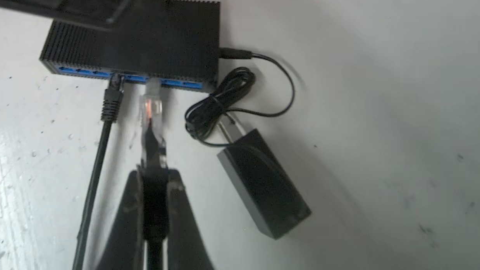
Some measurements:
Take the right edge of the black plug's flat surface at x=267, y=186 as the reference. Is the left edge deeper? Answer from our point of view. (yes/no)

no

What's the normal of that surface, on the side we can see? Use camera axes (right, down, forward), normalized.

[0.15, -0.18, -0.97]

